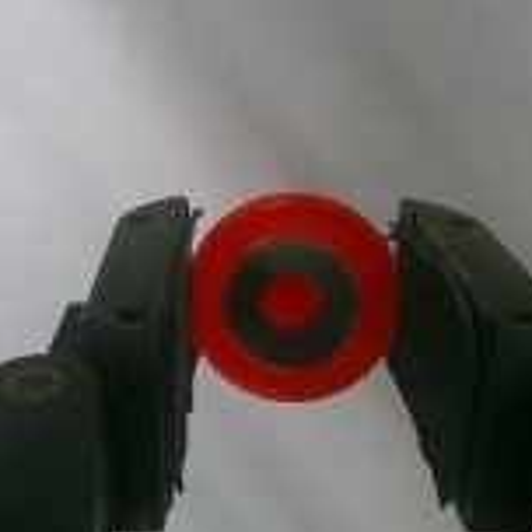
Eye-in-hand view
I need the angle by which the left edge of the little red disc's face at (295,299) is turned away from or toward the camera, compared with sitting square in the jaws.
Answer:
1° away
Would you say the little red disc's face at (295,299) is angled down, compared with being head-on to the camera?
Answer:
yes
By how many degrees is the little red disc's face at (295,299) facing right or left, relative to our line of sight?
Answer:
4° right
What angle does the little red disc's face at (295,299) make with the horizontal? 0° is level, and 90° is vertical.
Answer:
11°
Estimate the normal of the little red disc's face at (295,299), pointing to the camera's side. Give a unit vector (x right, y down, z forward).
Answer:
[0.03, 0.18, -0.98]
